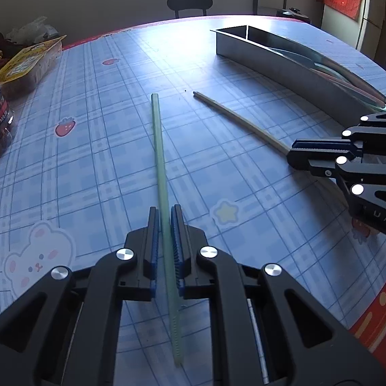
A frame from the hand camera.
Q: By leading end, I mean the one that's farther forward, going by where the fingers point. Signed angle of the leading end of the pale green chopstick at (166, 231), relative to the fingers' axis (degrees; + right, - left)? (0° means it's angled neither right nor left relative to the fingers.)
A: -5
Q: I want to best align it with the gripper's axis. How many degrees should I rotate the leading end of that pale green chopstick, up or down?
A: Turn it 36 deg down
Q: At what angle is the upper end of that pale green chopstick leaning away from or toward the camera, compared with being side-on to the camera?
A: 32 deg away from the camera
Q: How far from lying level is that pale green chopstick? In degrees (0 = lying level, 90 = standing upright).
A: 1 deg
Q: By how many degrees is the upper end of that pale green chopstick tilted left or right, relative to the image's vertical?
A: 5 deg left
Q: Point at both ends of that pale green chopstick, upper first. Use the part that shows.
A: (154, 93) and (179, 366)
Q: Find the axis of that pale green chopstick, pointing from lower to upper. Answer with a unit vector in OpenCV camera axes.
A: [-0.16, -0.86, 0.48]
